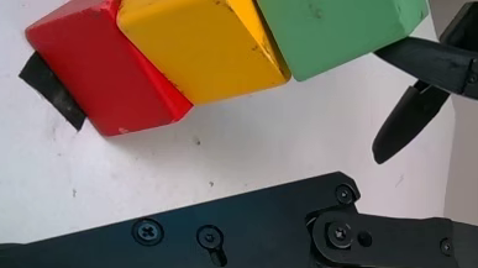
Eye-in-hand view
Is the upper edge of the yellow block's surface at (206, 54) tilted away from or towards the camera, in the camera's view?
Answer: Towards
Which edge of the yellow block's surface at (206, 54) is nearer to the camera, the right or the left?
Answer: Right
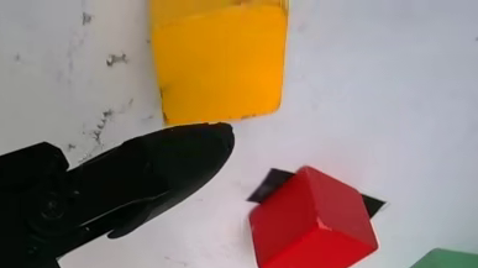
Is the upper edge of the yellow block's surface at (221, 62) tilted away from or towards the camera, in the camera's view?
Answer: Towards
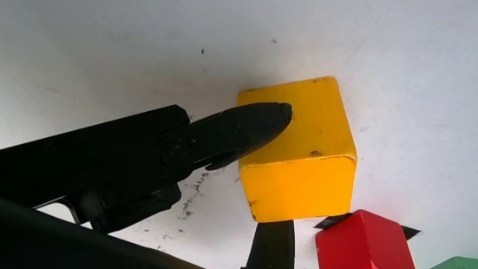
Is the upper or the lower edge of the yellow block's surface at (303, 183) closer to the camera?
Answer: Upper
